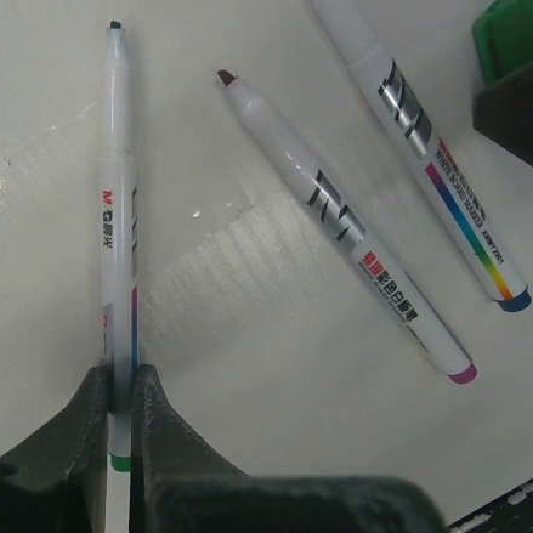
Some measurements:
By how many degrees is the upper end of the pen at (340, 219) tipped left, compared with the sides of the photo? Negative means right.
39

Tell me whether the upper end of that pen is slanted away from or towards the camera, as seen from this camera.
Towards the camera.

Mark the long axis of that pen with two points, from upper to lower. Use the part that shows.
(220, 71) and (469, 381)

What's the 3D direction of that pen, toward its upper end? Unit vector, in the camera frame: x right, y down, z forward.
x=-0.60, y=-0.67, z=-0.45

